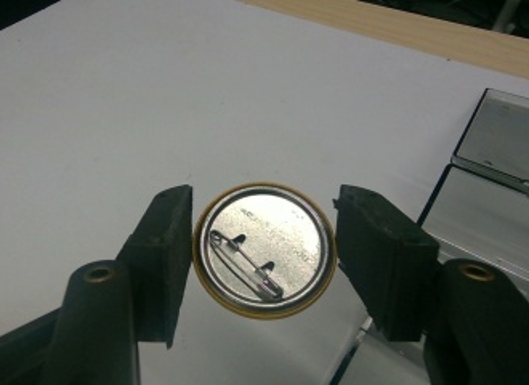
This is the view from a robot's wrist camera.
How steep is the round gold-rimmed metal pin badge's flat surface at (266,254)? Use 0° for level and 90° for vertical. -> 18 degrees
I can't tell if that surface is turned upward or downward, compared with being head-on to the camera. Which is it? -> up
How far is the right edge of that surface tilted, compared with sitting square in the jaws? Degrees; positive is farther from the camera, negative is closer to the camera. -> -3
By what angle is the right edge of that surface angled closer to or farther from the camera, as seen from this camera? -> farther by 3 degrees
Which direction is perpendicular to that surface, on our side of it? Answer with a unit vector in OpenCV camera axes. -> [0.04, -0.35, -0.94]
